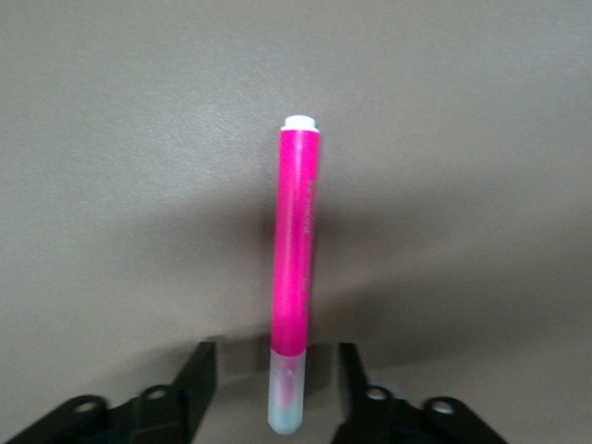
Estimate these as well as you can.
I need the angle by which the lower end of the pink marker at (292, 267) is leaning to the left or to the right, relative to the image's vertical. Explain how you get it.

Ends: lower (284, 433); upper (299, 115)
Result: 3 degrees left

